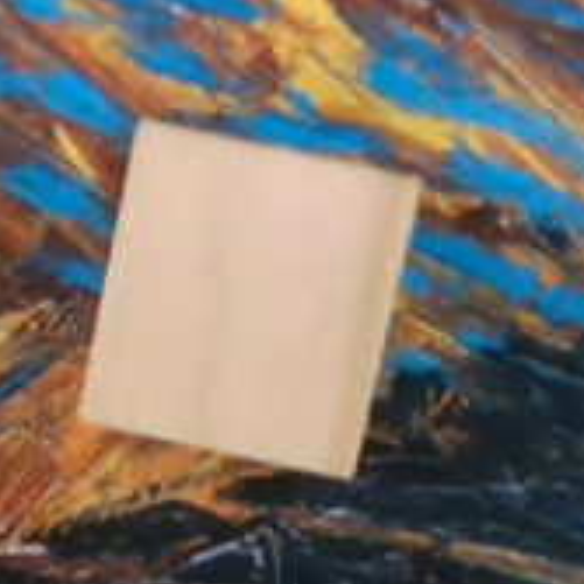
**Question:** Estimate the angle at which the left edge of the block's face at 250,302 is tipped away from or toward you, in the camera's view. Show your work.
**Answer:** Normal (right, down, forward): (0.08, -0.07, -0.99)
Result: Toward me by 3°.

